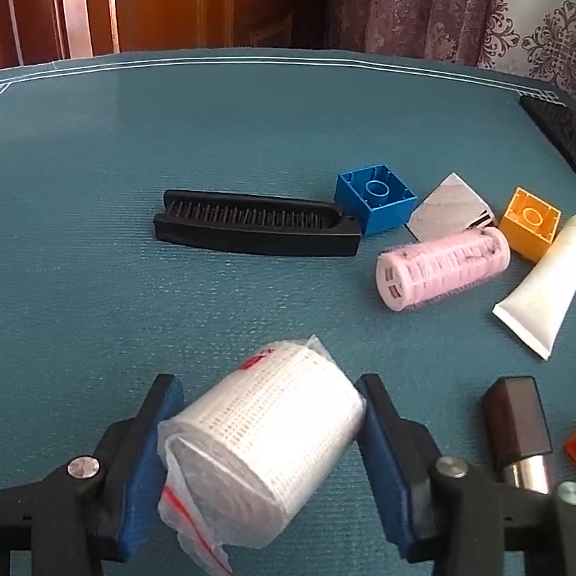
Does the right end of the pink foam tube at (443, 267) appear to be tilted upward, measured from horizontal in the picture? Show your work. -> Ends: right (508, 246); left (377, 287)
Result: yes
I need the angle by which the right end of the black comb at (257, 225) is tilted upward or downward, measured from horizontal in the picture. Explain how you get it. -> Ends: right (360, 238); left (154, 215)
Result: 6° downward
